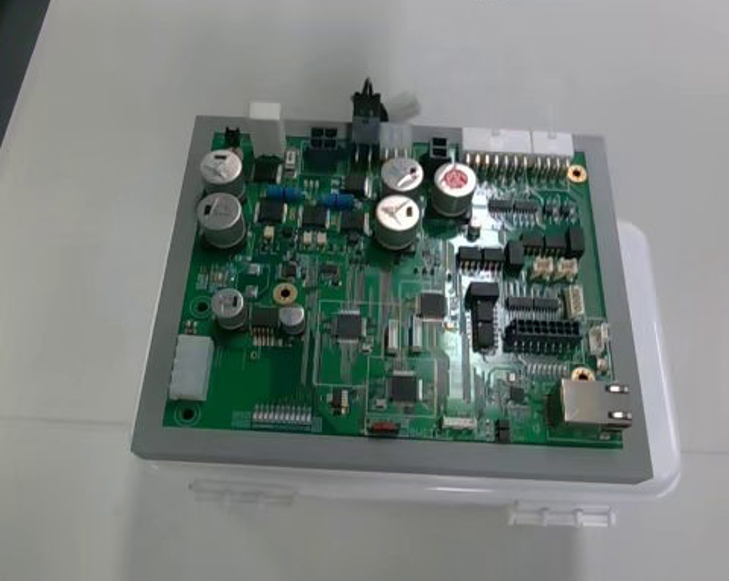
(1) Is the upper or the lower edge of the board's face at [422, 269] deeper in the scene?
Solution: upper
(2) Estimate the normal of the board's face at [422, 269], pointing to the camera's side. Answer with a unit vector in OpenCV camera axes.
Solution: [0.02, -0.46, -0.89]
